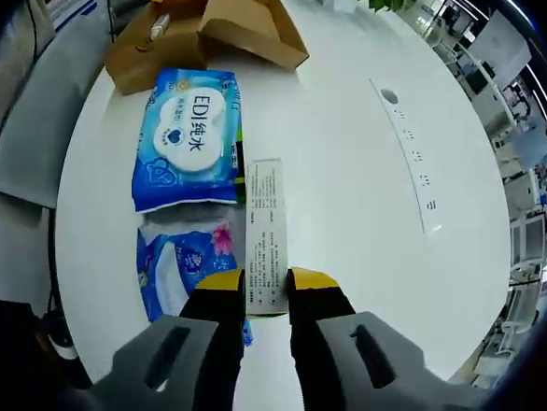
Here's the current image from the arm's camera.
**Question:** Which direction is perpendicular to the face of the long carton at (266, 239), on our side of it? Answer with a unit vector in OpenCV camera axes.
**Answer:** [-0.01, -0.45, -0.89]

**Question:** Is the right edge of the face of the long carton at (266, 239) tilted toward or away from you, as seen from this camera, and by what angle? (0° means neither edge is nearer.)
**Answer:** Toward by 3°.

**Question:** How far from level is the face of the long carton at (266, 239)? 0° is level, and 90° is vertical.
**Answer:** 16°.

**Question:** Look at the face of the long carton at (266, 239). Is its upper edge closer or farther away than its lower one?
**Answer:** Farther away.

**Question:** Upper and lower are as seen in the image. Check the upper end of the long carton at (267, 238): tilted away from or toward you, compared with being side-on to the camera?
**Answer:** Away.

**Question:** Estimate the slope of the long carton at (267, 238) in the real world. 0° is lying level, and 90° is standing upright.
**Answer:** 15°.

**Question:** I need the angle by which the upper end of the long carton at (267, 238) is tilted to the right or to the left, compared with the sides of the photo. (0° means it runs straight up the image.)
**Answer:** 0°.

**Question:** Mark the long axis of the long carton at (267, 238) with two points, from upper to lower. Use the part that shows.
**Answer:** (267, 159) and (266, 317)

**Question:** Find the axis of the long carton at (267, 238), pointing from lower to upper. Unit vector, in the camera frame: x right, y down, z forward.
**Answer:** [-0.01, -0.89, 0.45]

